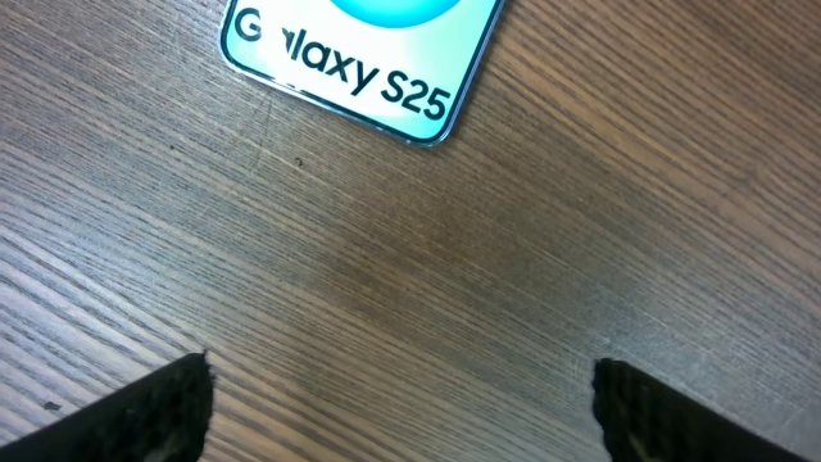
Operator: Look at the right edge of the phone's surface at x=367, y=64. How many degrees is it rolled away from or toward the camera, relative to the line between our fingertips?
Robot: 1° away from the camera
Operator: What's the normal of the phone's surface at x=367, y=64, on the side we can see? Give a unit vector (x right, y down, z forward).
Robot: [0.02, 0.16, -0.99]
